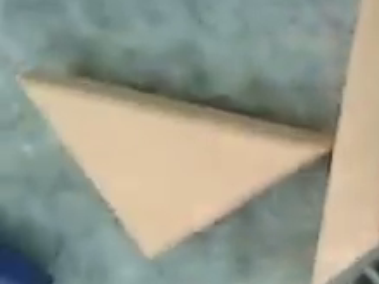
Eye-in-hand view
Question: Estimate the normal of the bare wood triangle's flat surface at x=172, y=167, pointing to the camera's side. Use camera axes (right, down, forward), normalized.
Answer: x=-0.40, y=0.27, z=-0.88

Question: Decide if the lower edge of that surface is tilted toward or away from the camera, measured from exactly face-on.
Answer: away from the camera

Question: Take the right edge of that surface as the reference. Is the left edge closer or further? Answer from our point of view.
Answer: further

